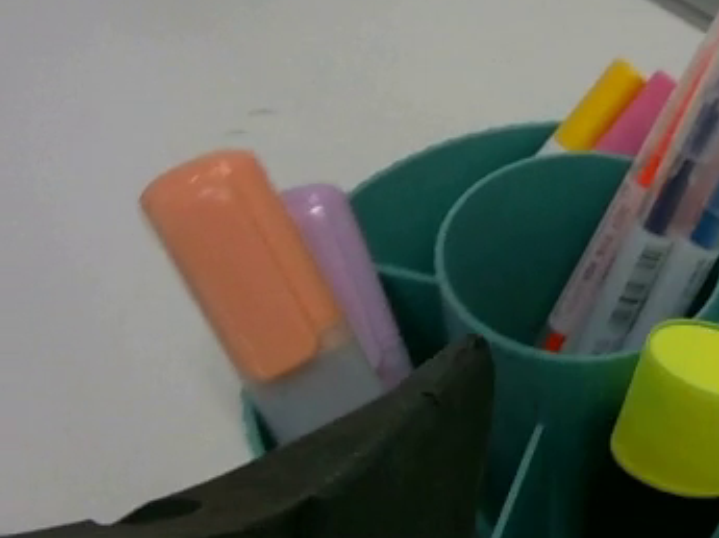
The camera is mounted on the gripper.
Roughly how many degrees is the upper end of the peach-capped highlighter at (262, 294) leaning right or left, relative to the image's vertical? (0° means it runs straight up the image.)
Left by 28 deg.

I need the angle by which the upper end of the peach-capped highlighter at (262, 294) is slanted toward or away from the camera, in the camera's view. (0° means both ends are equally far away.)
Away from the camera by 1 deg.

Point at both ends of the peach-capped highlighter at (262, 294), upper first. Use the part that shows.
(191, 160) and (329, 421)

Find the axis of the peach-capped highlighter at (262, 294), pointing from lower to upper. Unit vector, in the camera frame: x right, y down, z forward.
(-0.43, -0.90, 0.00)

